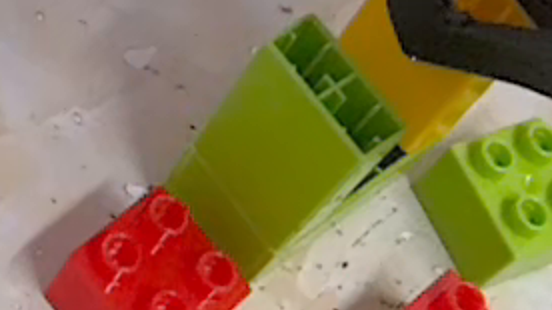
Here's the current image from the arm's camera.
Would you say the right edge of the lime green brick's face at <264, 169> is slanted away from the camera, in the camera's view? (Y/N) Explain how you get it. Normal (right, down, forward): (-0.51, 0.31, -0.81)
Result: N
